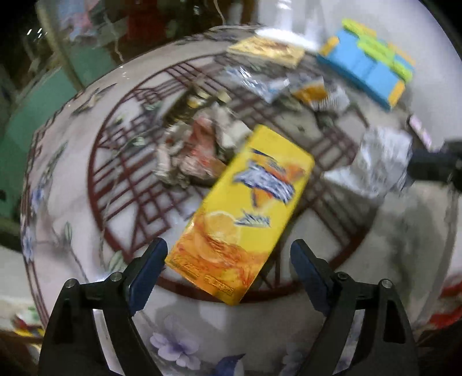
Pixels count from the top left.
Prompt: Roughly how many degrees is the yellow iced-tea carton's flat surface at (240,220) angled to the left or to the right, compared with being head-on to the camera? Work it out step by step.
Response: Normal (right, down, forward): [0.11, -0.29, -0.95]
Result: Right by 10°

